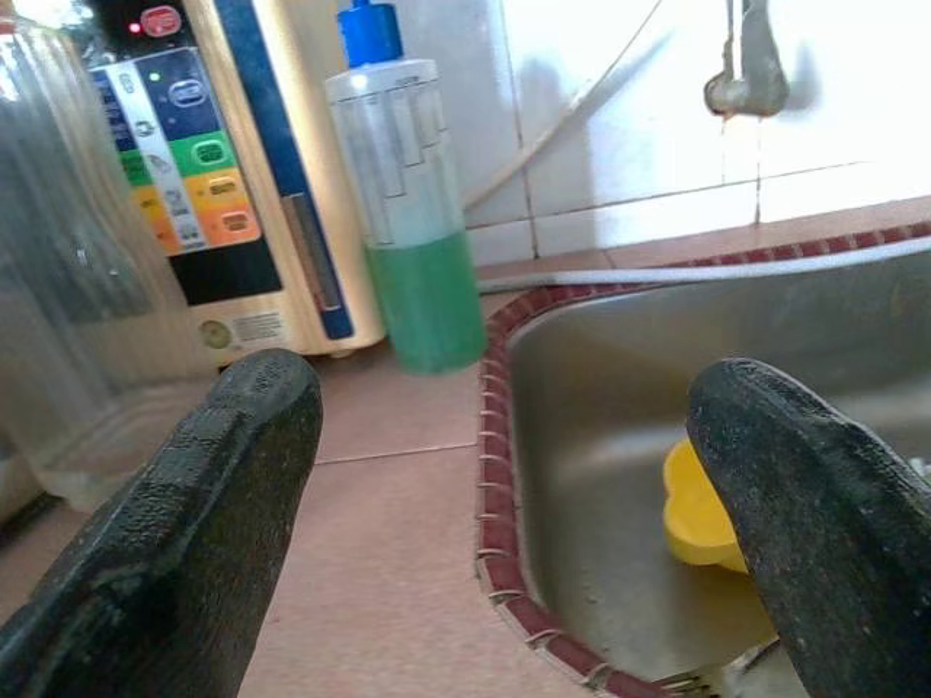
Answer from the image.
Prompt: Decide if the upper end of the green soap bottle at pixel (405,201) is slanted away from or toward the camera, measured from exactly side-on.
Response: Toward

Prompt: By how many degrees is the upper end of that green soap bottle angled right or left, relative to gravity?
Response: 0°

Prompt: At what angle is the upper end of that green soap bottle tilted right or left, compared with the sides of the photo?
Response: 13° left

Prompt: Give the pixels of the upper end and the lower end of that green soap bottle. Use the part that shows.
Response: (359,1) and (444,372)

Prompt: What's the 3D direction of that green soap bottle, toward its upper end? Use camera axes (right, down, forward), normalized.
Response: x=-0.19, y=-0.89, z=-0.42

